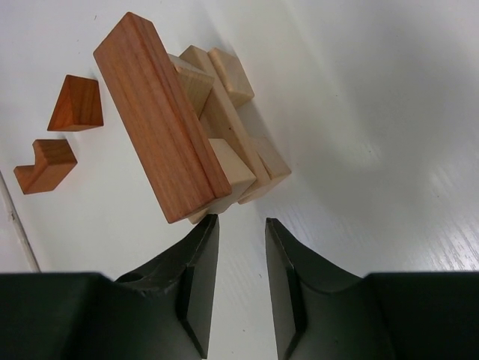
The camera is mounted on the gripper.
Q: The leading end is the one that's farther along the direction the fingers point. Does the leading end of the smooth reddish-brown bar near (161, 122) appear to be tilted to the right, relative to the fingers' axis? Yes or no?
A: No
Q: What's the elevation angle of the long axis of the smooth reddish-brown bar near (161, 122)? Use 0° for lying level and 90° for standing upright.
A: 1°
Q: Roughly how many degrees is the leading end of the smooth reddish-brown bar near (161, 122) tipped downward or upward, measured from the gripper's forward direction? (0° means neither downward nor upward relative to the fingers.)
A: Upward by 35°
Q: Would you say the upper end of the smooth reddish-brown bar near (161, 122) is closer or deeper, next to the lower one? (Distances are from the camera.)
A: Deeper
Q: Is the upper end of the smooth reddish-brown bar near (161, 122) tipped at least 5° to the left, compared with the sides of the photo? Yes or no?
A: Yes
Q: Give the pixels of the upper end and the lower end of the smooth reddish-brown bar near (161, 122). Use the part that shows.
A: (112, 18) and (202, 209)
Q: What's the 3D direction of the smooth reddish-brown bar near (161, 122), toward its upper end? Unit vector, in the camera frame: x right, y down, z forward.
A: (-0.44, -0.89, 0.11)
